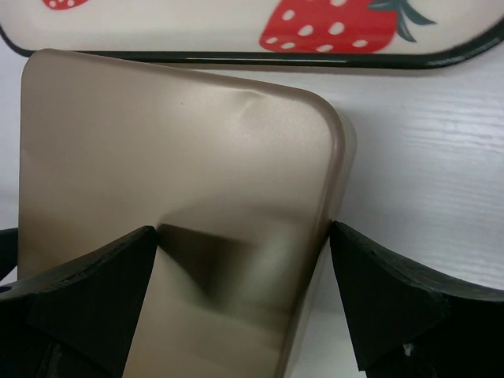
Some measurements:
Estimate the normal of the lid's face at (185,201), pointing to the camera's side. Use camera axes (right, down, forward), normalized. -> [-0.37, 0.11, -0.92]
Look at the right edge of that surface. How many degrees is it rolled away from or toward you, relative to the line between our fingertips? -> 21° toward
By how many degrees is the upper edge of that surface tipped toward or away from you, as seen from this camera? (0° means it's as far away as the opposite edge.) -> 10° toward
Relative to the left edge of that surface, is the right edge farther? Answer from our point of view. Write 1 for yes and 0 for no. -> 0
